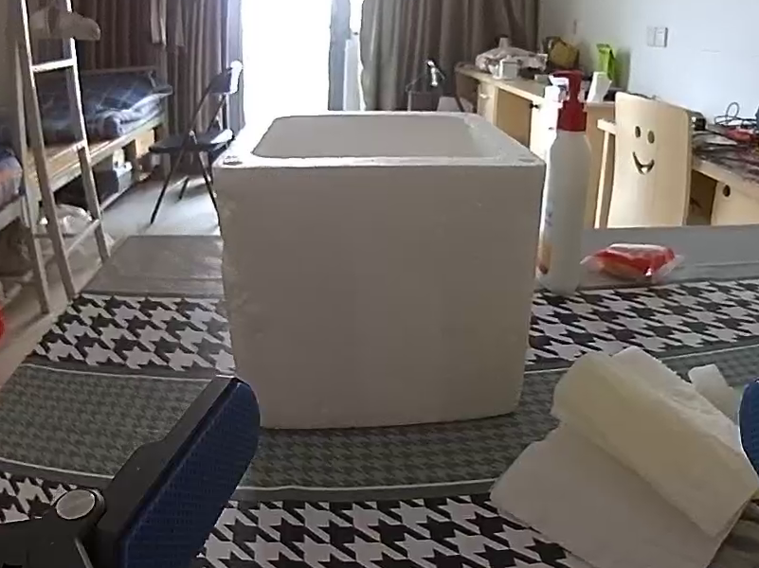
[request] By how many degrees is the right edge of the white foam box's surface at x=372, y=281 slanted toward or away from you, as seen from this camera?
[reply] Away by 4 deg.
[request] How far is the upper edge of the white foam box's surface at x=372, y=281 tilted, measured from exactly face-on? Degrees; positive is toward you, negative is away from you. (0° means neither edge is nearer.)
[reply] 25
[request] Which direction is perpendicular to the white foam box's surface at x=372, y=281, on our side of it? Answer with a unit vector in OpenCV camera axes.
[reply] (0.07, 0.43, -0.90)
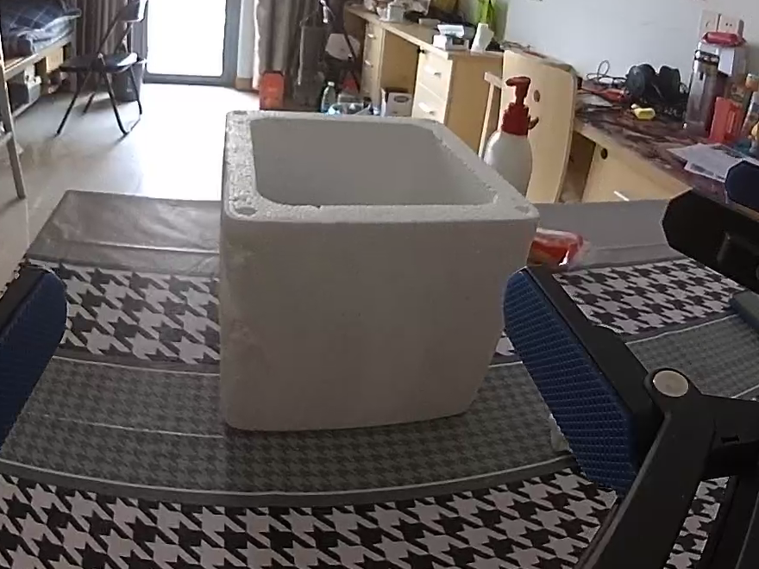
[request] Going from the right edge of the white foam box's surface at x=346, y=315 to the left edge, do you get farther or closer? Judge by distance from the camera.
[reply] Closer.
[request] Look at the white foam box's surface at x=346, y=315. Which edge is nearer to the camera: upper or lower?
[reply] Upper.
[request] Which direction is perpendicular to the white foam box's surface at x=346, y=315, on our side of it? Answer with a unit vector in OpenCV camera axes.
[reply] (0.25, 0.58, -0.77)
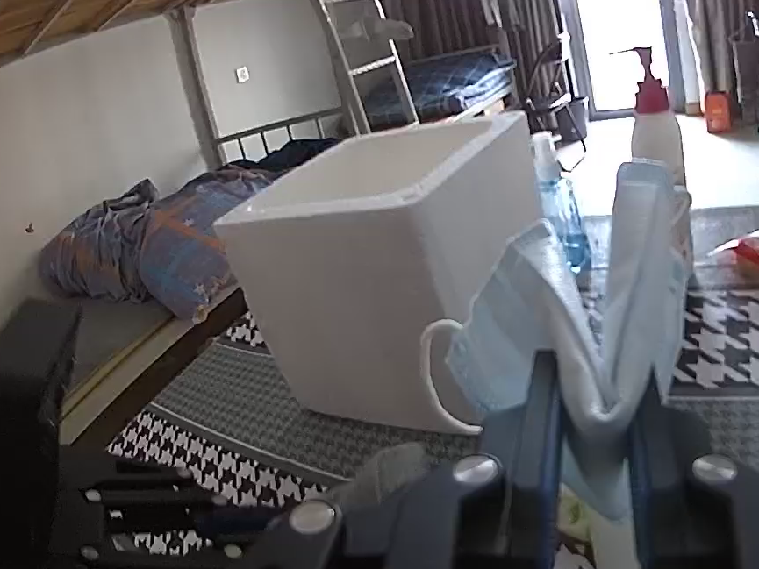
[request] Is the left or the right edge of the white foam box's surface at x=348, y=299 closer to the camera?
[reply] Right.
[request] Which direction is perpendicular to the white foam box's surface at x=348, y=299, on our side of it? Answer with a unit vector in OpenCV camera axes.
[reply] (-0.50, 0.53, -0.69)
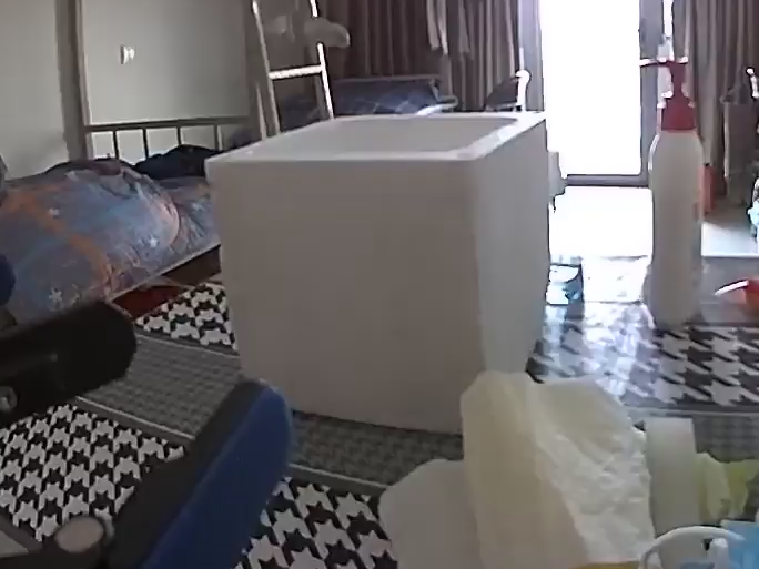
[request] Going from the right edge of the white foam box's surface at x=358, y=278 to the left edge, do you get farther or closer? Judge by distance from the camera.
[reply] Farther.
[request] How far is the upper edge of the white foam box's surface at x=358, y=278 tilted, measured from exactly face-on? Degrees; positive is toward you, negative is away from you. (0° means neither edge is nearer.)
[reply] 23
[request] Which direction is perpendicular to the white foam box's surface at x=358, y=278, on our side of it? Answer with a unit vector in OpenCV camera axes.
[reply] (-0.42, 0.36, -0.83)
